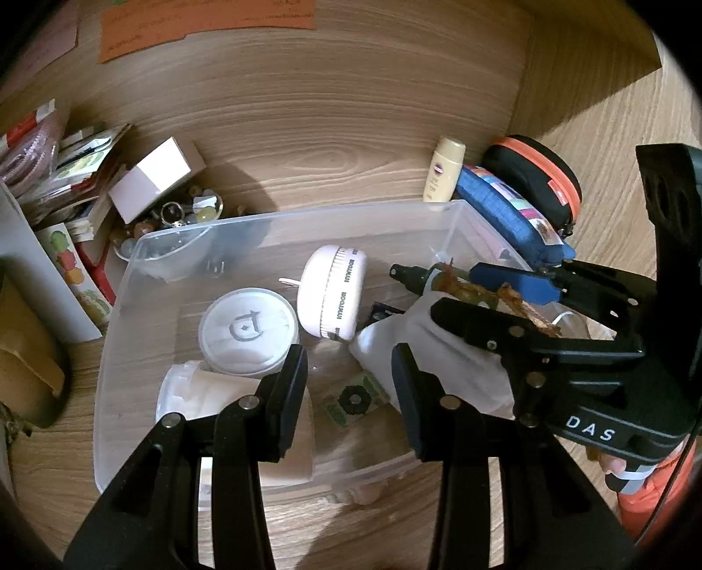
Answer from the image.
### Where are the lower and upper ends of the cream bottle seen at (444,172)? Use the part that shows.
(435,205) and (452,138)

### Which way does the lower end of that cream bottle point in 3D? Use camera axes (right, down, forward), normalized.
[-0.08, 0.70, 0.71]

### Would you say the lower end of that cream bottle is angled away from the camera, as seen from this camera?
Yes

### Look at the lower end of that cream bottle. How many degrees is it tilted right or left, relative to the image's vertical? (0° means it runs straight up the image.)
14° left

